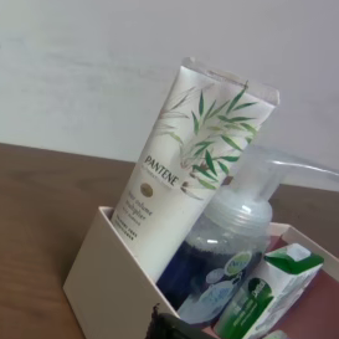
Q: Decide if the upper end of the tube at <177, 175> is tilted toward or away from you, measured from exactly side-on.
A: Toward me.
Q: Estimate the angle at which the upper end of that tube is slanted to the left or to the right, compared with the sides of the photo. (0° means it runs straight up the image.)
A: 28 degrees to the right.
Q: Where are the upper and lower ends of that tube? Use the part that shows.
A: <232, 69> and <127, 268>
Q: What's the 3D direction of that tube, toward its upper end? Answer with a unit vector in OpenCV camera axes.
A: x=0.39, y=-0.89, z=-0.24
